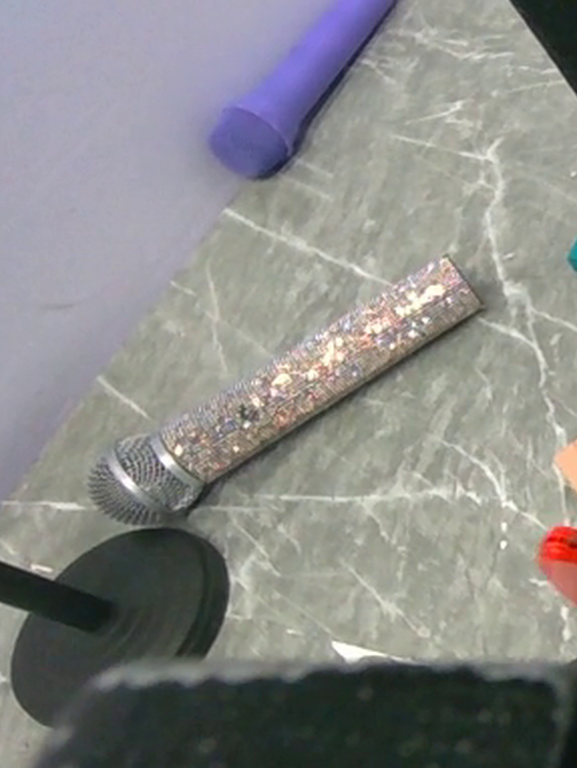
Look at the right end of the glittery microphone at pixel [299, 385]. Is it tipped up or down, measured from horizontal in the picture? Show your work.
Ends: right [464, 280]; left [102, 510]
Result: up
